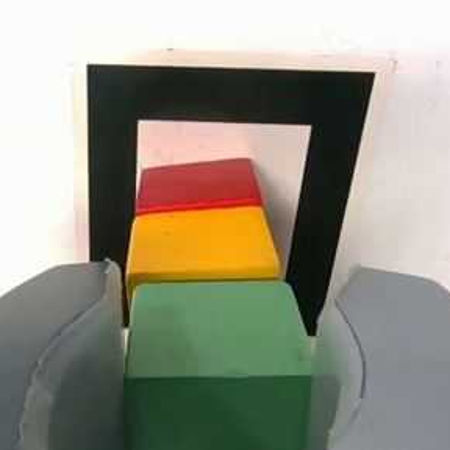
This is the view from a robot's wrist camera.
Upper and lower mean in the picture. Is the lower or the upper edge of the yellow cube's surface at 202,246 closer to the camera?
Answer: Lower
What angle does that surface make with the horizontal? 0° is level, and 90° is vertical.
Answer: 87°
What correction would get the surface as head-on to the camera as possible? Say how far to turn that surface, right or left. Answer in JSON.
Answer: {"turn": "right", "degrees": 4}
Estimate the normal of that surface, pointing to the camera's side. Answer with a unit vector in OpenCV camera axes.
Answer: [-0.01, -0.90, -0.44]
